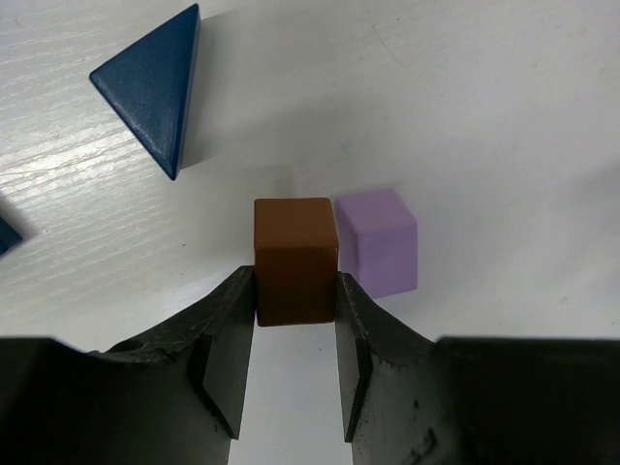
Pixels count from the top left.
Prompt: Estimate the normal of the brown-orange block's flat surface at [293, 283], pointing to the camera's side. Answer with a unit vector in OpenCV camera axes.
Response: [0.11, 0.43, -0.89]

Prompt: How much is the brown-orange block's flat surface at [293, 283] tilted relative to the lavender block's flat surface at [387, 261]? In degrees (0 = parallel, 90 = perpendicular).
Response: 10°

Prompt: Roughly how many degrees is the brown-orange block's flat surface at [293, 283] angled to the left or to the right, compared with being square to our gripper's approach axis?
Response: to the right by 8°

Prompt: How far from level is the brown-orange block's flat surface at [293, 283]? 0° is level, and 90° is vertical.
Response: 11°

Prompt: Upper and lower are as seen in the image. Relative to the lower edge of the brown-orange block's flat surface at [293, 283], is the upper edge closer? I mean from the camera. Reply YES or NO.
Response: YES

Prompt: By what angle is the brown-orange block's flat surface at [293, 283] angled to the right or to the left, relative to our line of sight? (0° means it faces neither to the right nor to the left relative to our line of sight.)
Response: to the right by 5°

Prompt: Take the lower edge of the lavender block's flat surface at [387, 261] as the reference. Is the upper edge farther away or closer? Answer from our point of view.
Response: closer

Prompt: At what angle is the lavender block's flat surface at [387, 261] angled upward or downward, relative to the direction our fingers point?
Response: upward by 31°

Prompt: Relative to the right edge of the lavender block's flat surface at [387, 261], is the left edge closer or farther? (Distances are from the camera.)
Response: closer

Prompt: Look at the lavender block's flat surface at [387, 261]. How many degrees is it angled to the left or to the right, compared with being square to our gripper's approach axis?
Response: to the right by 16°

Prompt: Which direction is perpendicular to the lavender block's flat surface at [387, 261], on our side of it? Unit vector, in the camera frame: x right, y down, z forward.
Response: [0.23, 0.31, -0.92]

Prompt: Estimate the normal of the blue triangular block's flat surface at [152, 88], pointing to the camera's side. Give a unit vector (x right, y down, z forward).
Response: [0.26, 0.30, -0.92]

